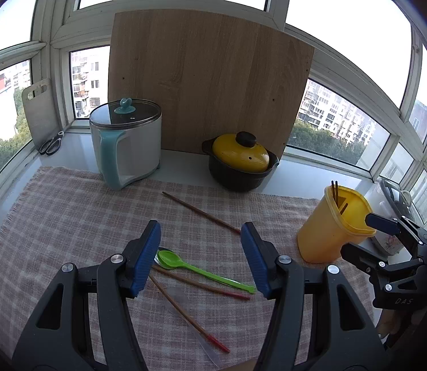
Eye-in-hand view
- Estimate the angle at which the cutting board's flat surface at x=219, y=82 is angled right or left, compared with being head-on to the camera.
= Right by 6 degrees
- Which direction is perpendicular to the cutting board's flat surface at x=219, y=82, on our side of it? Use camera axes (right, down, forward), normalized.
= x=0.05, y=0.62, z=-0.78
